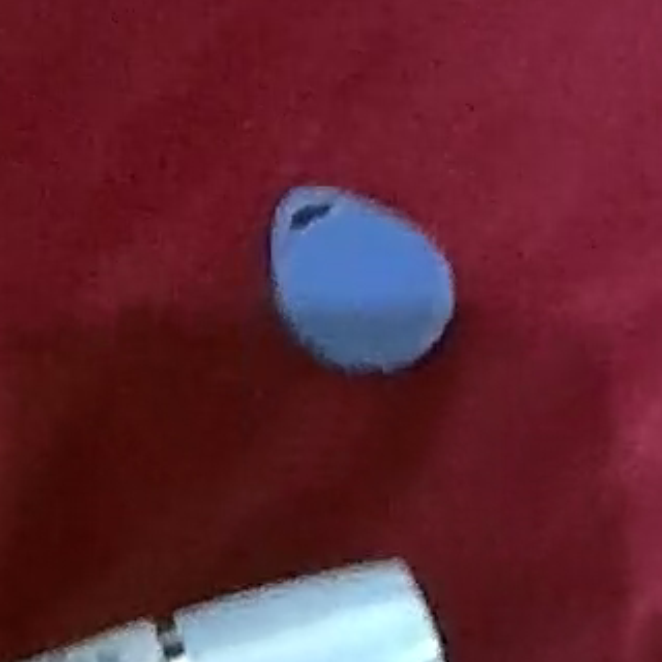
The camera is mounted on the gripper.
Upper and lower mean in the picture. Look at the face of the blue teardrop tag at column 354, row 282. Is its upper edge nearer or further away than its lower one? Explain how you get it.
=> Normal (right, down, forward): [0.06, -0.44, -0.90]
Result: Further away.
